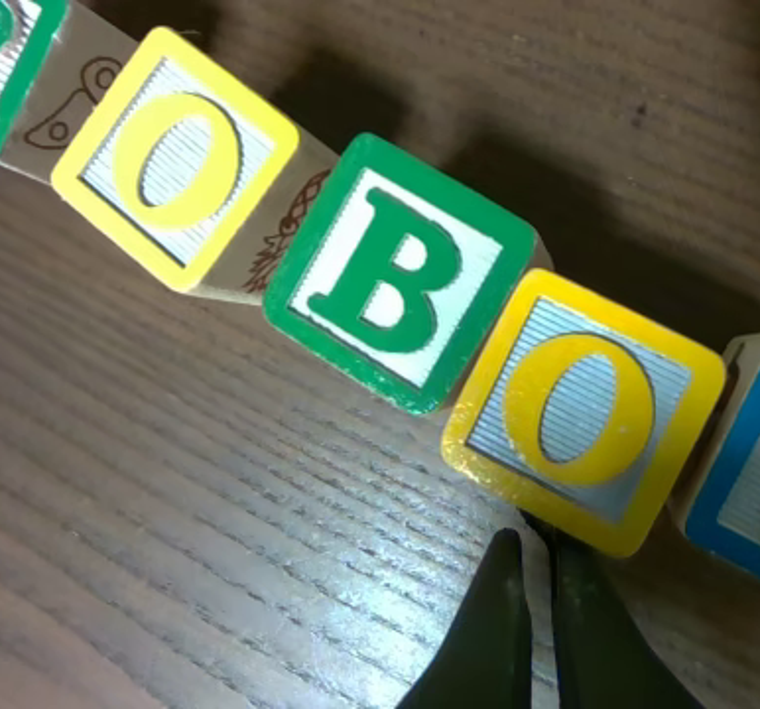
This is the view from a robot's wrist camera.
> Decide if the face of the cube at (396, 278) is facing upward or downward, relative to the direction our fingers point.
up
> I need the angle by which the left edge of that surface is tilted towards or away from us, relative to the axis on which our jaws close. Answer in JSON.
{"direction": "away", "degrees": 7}
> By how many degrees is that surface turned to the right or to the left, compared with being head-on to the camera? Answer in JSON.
{"direction": "left", "degrees": 18}
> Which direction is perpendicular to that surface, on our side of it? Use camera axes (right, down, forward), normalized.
x=-0.34, y=-0.02, z=-0.94
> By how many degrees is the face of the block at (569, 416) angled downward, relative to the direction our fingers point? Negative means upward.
-26
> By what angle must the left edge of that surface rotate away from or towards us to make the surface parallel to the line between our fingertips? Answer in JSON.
{"turn": "towards", "degrees": 7}
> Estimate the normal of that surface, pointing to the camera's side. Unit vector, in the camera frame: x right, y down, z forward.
x=-0.34, y=-0.02, z=-0.94
